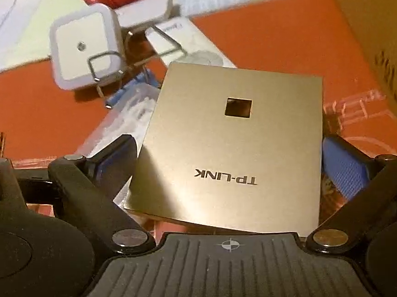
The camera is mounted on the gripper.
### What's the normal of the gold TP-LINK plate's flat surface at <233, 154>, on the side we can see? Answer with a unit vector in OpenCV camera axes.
[-0.18, -0.38, -0.91]

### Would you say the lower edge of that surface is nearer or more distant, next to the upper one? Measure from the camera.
Nearer

